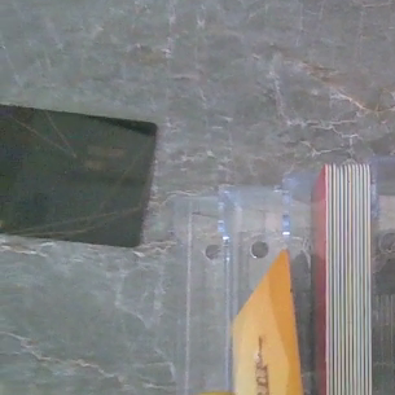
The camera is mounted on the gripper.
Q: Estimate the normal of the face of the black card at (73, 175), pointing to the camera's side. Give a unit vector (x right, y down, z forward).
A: (-0.34, -0.14, -0.93)
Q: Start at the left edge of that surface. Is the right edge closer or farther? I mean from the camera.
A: closer
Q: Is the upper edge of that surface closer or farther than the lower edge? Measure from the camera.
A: farther
